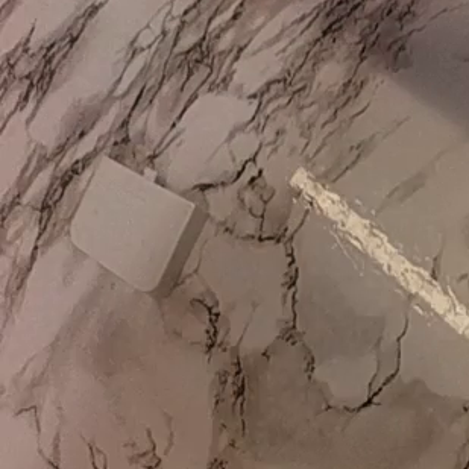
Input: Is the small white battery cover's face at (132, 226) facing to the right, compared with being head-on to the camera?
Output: no
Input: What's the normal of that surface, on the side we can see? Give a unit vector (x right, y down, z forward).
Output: (-0.44, -0.22, -0.87)
